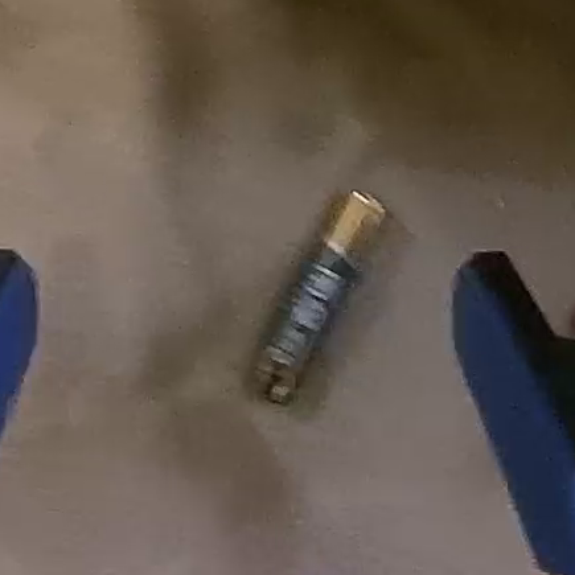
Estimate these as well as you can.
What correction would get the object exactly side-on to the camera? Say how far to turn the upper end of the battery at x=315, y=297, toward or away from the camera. turn it 7° away from the camera
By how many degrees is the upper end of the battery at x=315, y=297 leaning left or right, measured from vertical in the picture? 27° right
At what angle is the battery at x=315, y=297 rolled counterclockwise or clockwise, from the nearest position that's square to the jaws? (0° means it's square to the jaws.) 28° clockwise
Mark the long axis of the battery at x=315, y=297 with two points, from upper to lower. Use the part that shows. x=367, y=193 and x=261, y=400
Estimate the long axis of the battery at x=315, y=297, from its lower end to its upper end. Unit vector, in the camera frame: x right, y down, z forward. [0.44, -0.89, -0.13]
